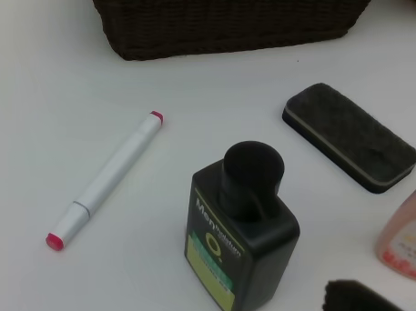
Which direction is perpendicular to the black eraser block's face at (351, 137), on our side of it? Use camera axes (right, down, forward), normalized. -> (0.07, -0.57, -0.82)
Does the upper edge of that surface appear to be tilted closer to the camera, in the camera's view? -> no
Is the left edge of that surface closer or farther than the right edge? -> closer
